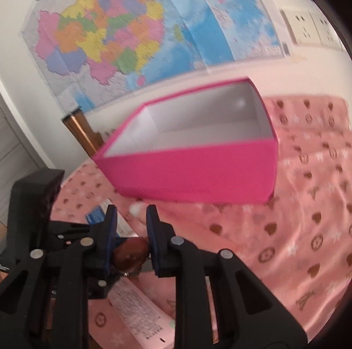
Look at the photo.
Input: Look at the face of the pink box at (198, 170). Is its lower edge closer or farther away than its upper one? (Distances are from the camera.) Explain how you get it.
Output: Normal (right, down, forward): x=-0.30, y=0.72, z=-0.63
Result: Farther away
